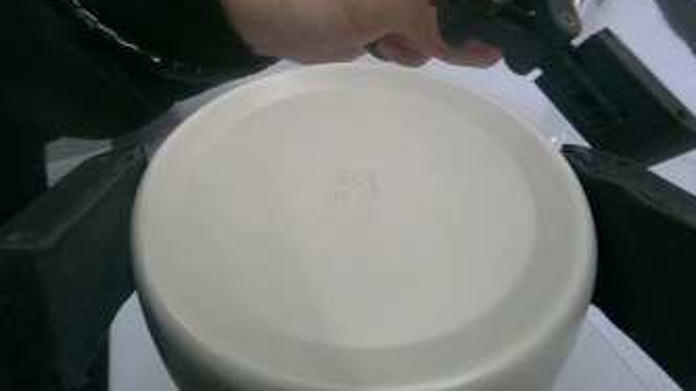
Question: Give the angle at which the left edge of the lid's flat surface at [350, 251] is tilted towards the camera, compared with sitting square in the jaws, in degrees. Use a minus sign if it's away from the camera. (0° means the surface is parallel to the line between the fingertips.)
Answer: -2

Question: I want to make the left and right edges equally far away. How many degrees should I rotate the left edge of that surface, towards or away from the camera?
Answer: Turn it away from the camera by 3°

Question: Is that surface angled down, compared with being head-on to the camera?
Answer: Nope

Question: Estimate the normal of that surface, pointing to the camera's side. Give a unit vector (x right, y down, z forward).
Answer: [0.04, -0.61, -0.79]

